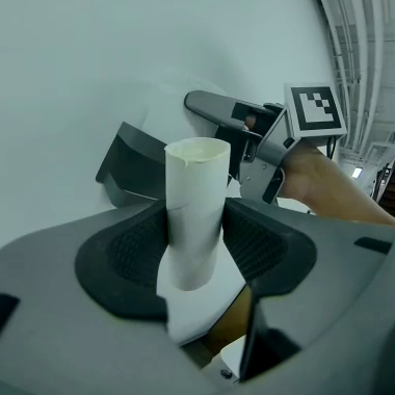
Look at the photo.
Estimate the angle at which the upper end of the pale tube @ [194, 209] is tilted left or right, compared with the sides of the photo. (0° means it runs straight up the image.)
2 degrees right

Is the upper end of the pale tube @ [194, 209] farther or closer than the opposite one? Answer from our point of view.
closer

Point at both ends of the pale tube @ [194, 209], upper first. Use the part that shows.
[195, 137] and [191, 291]

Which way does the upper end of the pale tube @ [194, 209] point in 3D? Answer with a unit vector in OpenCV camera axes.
[0.03, -0.86, -0.51]

